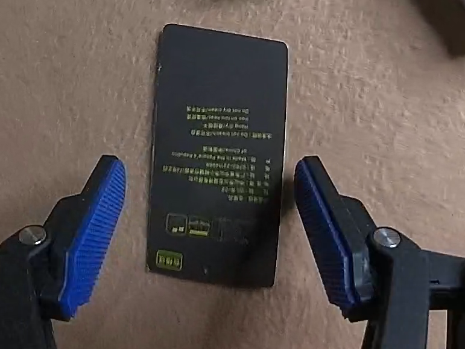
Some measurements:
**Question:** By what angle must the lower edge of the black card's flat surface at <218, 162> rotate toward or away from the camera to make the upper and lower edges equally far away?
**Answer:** turn it toward the camera by 2 degrees

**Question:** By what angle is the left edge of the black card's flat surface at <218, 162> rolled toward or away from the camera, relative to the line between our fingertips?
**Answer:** away from the camera by 13 degrees

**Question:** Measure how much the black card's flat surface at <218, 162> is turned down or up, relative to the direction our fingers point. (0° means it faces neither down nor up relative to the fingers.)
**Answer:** up by 28 degrees

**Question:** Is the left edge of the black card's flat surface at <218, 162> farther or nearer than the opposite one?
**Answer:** farther

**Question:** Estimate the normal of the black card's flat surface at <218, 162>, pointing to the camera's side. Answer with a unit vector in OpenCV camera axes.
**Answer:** (-0.16, 0.07, -0.98)

